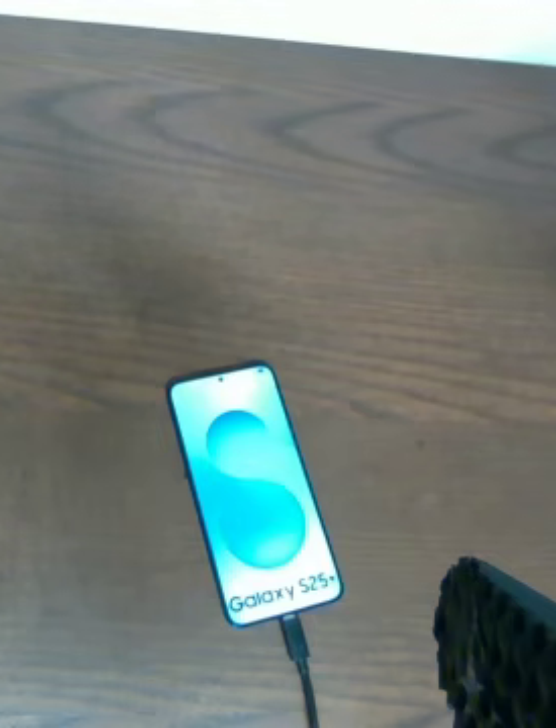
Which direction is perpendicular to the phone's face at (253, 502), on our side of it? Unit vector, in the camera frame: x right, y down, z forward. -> (0.23, -0.37, -0.90)
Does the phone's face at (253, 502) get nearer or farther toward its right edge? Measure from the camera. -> farther
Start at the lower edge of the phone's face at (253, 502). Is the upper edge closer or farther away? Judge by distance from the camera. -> farther away
